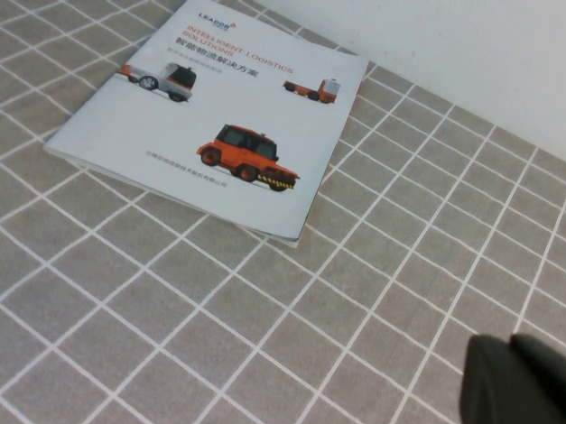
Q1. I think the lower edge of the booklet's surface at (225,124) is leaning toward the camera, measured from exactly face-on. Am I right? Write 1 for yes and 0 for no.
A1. 1

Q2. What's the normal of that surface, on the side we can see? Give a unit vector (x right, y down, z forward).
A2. x=0.22, y=-0.65, z=-0.73

